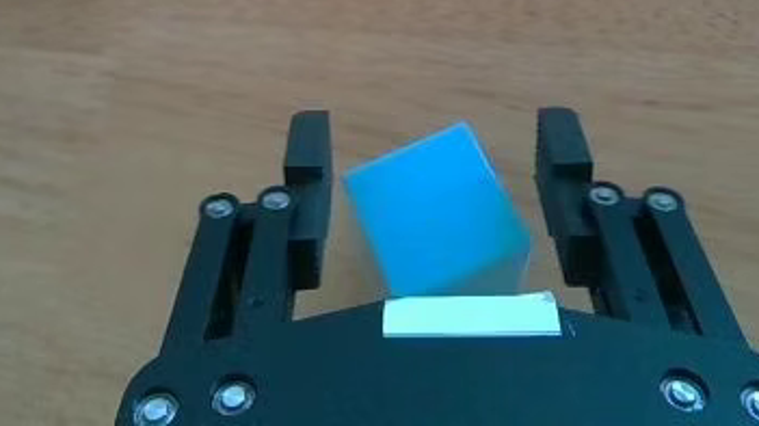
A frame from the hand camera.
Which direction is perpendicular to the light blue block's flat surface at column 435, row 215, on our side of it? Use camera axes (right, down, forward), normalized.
(-0.05, -0.28, -0.96)
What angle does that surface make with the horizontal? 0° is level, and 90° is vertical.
8 degrees
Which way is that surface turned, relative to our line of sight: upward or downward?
upward
